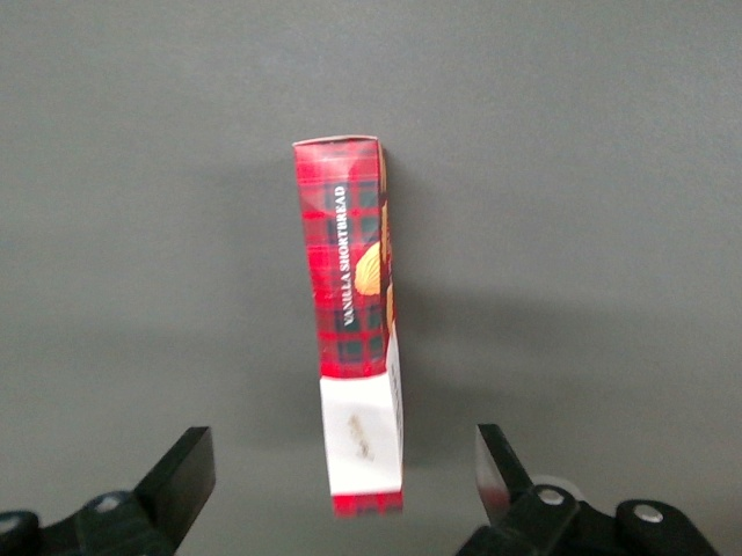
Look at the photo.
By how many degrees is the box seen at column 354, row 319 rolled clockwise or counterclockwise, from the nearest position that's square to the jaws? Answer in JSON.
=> {"direction": "counterclockwise", "degrees": 3}
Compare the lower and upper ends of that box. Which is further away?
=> the lower end
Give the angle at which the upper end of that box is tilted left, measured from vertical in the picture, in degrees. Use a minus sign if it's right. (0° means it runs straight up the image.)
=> 4
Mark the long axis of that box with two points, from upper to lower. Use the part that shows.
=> column 342, row 136 and column 368, row 514
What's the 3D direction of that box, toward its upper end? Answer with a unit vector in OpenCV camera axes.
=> [-0.06, -0.97, -0.24]
